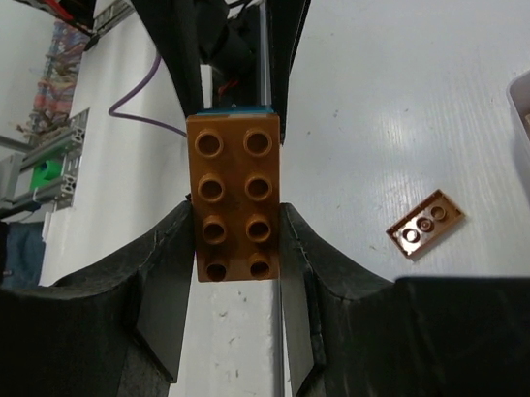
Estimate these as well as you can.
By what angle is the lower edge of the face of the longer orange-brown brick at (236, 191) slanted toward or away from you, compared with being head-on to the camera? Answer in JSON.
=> {"direction": "away", "degrees": 20}
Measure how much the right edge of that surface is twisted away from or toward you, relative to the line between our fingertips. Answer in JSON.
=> {"direction": "away", "degrees": 2}
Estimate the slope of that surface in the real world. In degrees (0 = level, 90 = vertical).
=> 53 deg
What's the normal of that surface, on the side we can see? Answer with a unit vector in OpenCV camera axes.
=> (0.06, 0.35, -0.93)
